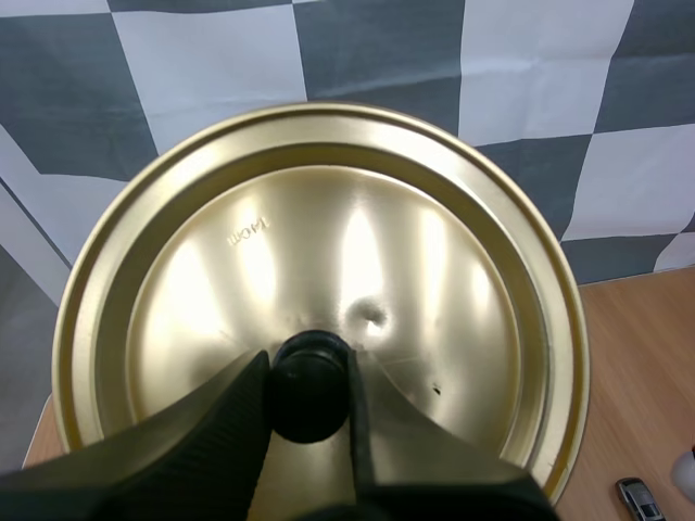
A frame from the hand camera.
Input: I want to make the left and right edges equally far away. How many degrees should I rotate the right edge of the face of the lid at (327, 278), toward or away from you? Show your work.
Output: Normal (right, down, forward): (-0.02, -0.07, -1.00)
Result: turn it away from me by 4 deg
